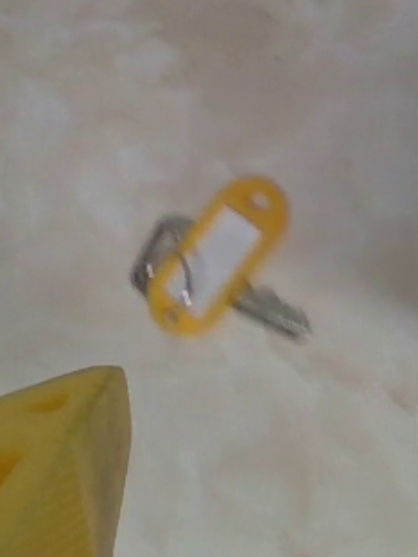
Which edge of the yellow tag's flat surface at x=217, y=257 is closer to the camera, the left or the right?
right

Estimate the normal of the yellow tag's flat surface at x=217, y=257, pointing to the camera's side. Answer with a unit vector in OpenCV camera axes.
[-0.30, -0.14, -0.94]

